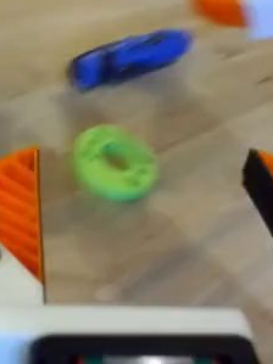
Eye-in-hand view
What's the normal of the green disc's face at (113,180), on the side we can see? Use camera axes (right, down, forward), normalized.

x=0.42, y=-0.53, z=-0.73

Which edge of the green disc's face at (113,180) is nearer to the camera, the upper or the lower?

lower

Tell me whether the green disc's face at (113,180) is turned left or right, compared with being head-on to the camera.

right

